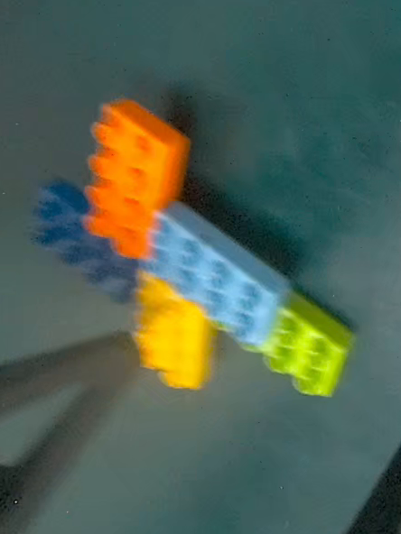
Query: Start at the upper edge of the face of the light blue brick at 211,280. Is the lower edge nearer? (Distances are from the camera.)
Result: no
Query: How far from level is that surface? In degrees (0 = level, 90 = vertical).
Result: 6°
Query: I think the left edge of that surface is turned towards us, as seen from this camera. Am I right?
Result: no
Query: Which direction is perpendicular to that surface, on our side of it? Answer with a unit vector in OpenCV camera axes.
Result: [-0.64, 0.48, -0.60]
